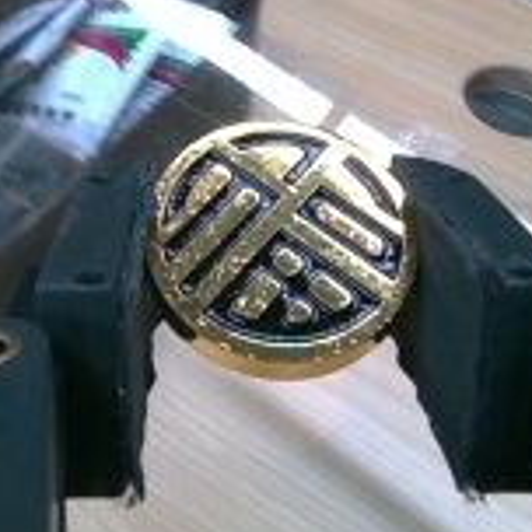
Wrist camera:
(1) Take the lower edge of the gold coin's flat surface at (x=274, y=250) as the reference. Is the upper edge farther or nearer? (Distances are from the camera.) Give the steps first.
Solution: Normal (right, down, forward): x=0.00, y=-0.38, z=-0.92
Result: farther
